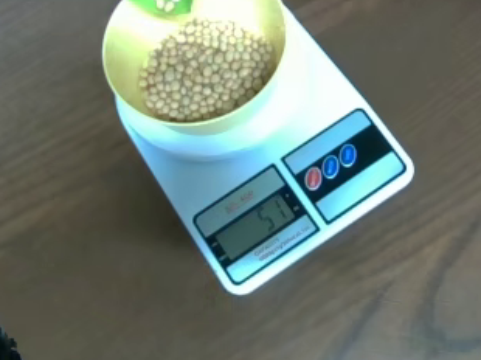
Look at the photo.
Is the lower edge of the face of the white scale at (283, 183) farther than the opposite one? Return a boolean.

False

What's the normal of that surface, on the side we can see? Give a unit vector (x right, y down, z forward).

x=-0.08, y=-0.24, z=-0.97

